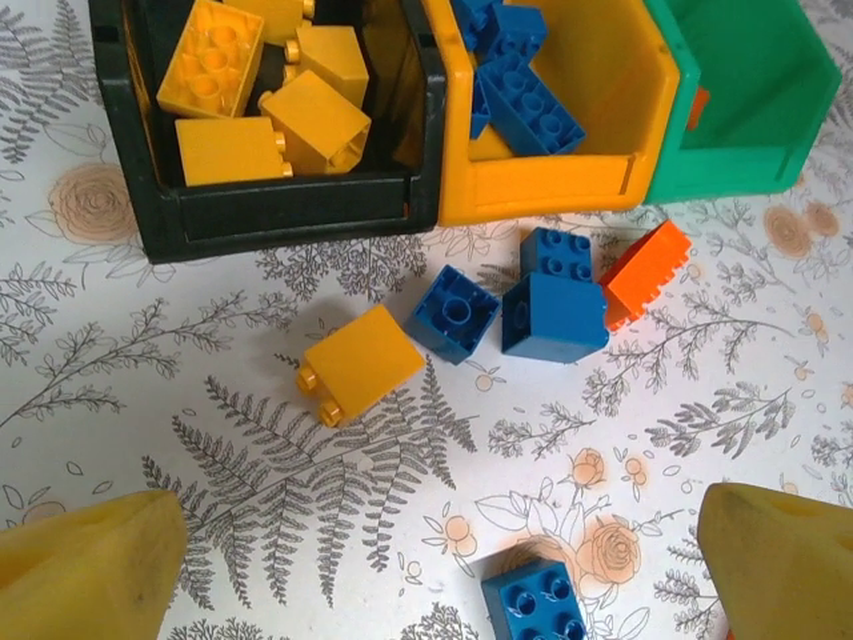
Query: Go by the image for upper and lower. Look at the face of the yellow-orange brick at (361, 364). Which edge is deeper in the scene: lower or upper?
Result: upper
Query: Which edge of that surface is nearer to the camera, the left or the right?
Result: left
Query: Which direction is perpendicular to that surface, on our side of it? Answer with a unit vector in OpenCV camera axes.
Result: x=0.27, y=-0.33, z=-0.90
